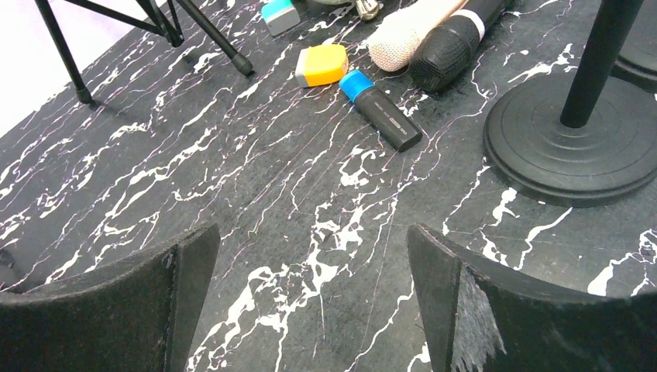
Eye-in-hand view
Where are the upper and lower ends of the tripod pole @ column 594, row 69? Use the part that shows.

column 622, row 0 and column 571, row 127

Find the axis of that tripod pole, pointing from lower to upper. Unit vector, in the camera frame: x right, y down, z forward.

[-0.31, -0.55, -0.78]

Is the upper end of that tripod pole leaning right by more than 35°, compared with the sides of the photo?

No.

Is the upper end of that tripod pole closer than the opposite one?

Yes.

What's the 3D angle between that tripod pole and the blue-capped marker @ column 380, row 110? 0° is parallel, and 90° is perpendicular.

83°.

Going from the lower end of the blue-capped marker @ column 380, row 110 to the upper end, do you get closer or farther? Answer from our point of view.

Farther.

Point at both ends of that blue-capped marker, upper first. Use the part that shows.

column 345, row 75 and column 414, row 145

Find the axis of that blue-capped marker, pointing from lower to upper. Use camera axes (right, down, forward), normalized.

[-0.49, -0.70, 0.52]

